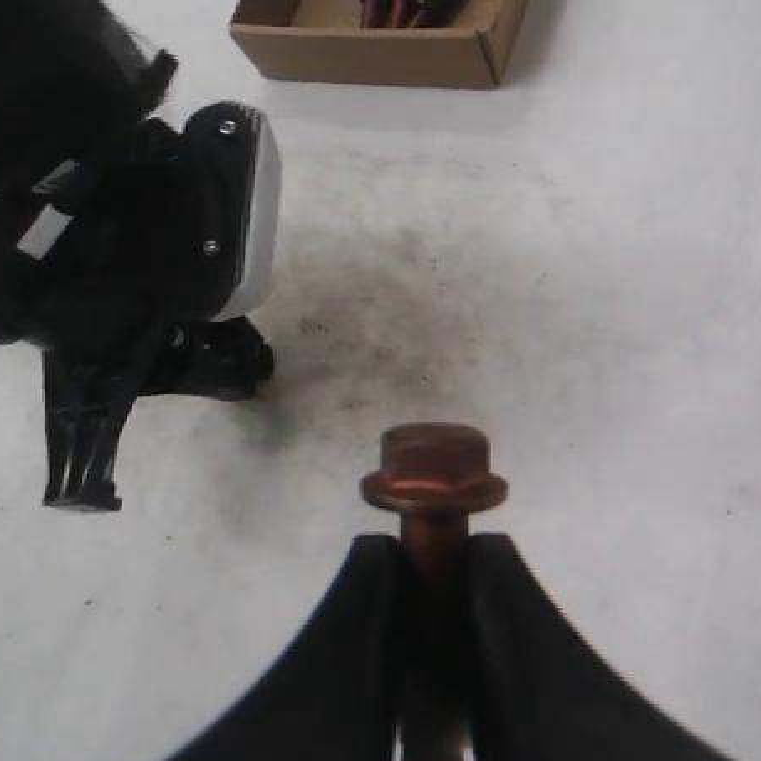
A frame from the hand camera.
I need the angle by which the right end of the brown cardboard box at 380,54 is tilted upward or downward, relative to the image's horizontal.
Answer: 2° down.
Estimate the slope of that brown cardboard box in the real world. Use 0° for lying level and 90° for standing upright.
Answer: 0°.
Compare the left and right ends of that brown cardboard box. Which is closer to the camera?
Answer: Right.
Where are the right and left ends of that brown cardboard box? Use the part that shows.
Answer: 523,59 and 233,49
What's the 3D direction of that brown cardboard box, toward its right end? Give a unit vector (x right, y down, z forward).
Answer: [0.88, 0.18, -0.45]
